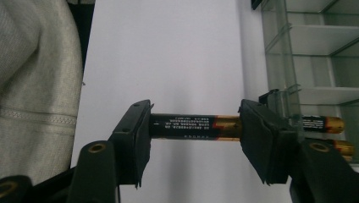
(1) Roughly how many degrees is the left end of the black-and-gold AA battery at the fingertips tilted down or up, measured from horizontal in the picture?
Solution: 2 degrees up
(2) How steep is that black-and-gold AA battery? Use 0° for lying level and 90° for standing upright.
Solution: 1 degree
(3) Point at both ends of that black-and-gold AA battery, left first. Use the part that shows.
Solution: x=149, y=126 and x=240, y=128
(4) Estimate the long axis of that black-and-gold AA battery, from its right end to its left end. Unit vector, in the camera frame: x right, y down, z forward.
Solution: x=-1.00, y=-0.03, z=0.00
